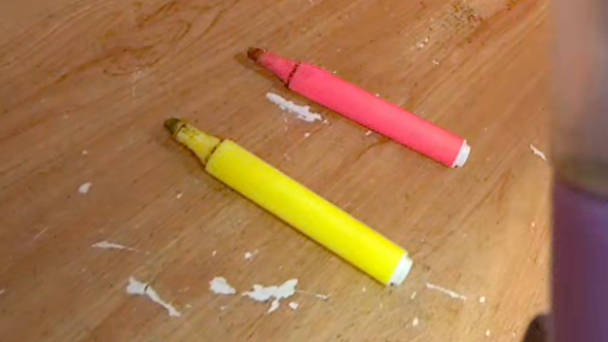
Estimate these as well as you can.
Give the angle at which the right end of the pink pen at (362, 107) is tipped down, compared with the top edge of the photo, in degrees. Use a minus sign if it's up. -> 26
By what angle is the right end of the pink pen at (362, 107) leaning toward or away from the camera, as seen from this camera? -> 2 degrees toward
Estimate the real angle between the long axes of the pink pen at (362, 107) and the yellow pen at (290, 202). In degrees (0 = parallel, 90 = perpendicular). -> 9 degrees
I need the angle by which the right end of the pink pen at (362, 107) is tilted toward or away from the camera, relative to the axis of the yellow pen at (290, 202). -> 6 degrees away
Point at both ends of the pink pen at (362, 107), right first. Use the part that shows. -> (467, 159) and (249, 52)
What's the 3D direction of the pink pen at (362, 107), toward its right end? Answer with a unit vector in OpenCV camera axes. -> (0.89, 0.45, -0.06)
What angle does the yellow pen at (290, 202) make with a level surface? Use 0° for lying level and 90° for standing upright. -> 0 degrees
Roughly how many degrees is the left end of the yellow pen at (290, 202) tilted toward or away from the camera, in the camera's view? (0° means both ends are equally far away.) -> 8 degrees away
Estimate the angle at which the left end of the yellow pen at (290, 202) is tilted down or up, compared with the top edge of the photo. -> 33 degrees up
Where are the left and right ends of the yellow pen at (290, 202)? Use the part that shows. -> (167, 121) and (406, 277)
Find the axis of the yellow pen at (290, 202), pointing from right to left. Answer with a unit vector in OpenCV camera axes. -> (-0.82, -0.55, 0.15)
